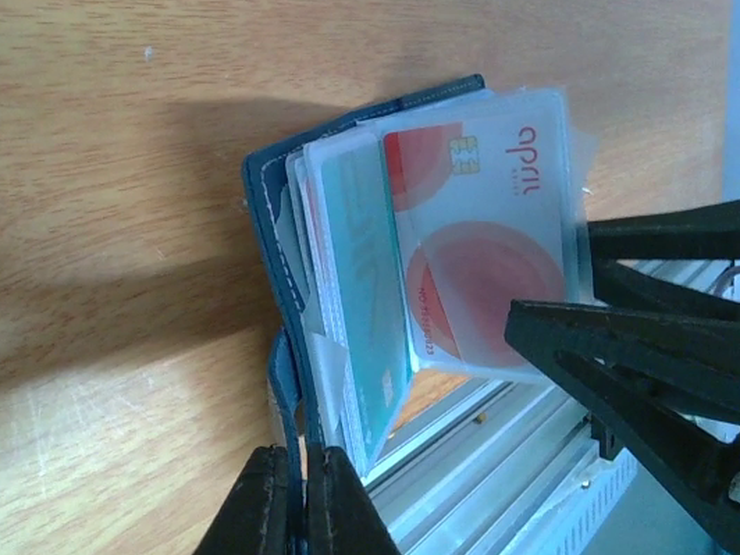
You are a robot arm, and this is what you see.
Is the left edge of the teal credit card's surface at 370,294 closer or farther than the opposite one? Closer
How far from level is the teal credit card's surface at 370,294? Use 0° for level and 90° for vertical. 20 degrees
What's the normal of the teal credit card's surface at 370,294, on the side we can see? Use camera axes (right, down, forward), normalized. (0.93, -0.03, -0.37)
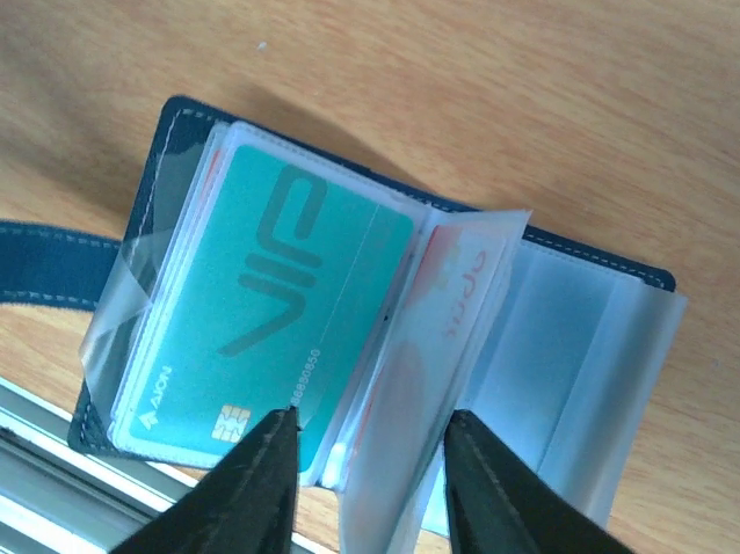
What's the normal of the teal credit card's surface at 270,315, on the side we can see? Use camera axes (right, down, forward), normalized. (0.30, 0.24, -0.93)
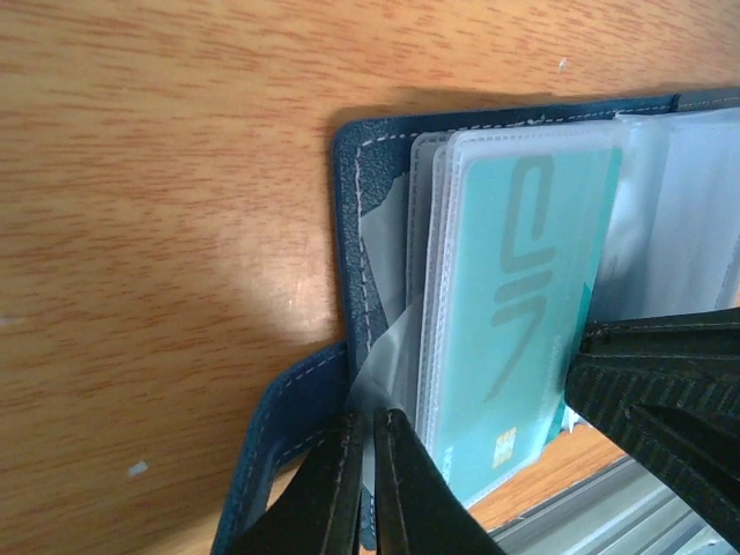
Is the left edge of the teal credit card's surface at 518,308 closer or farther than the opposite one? Closer
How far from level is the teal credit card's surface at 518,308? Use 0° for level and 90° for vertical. 3 degrees
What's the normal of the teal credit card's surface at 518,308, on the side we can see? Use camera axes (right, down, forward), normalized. (0.57, 0.33, -0.75)
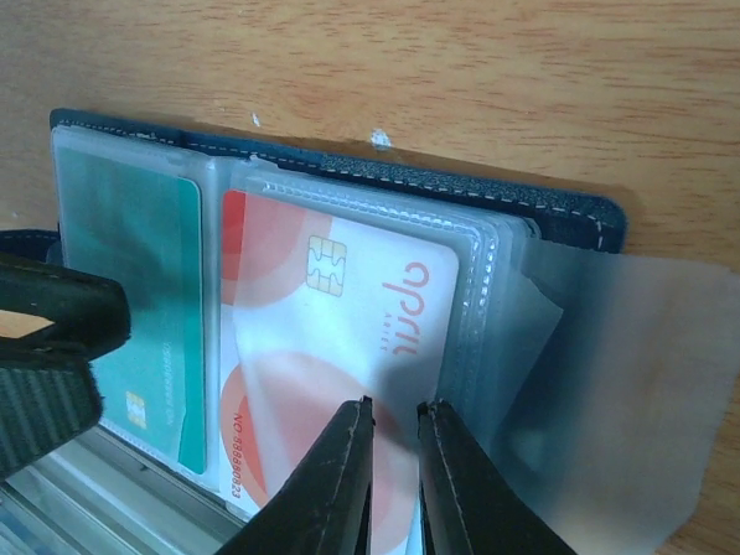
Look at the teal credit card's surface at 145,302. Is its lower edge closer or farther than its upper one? Farther
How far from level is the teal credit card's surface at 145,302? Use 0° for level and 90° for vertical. 1 degree
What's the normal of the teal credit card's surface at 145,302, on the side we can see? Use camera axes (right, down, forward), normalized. (-0.51, 0.25, -0.82)
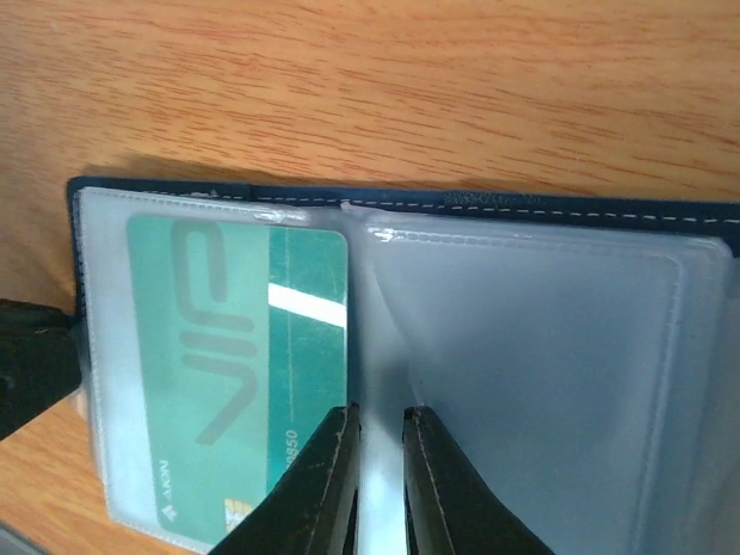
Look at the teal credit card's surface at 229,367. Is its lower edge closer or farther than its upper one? Farther
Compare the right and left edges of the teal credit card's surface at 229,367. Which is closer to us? Right
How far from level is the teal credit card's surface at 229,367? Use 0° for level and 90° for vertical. 2 degrees
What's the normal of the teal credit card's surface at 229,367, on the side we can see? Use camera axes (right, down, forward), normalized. (-0.35, 0.25, -0.90)
